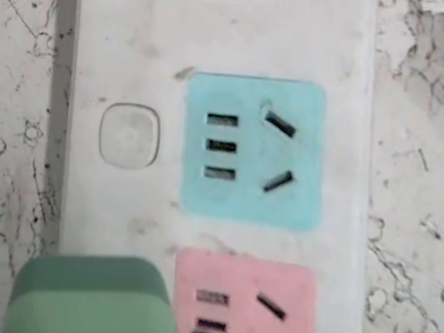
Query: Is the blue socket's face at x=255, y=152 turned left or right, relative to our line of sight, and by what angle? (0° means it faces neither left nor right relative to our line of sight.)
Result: 0 degrees.
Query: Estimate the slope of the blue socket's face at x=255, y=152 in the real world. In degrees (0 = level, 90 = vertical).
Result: 1 degree.
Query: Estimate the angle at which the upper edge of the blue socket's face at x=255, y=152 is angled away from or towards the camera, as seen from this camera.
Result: Towards by 7 degrees.
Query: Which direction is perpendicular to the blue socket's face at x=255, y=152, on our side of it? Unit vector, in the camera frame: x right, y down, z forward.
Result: (-0.05, 0.13, -0.99)
